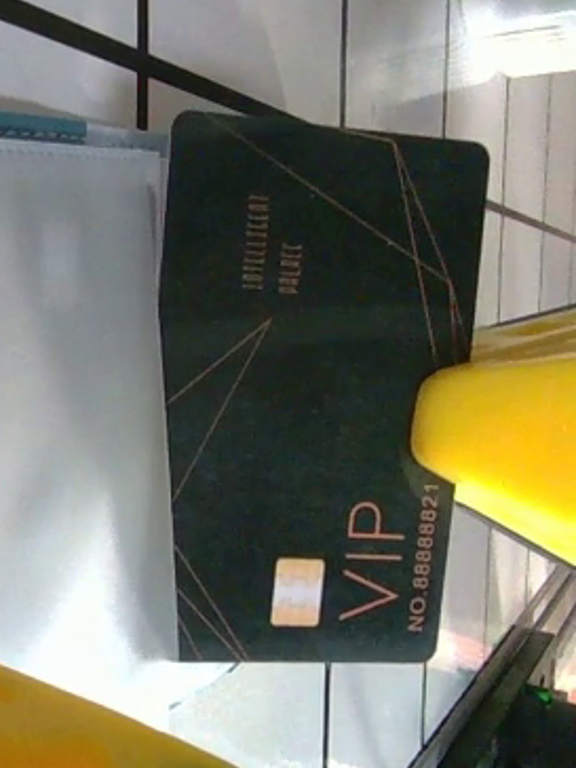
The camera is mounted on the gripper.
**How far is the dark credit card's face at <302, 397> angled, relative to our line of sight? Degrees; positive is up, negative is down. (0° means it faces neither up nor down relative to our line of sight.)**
-7

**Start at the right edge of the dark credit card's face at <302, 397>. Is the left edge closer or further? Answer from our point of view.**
Closer.

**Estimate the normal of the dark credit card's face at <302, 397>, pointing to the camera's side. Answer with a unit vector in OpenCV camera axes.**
x=0.49, y=0.09, z=-0.87

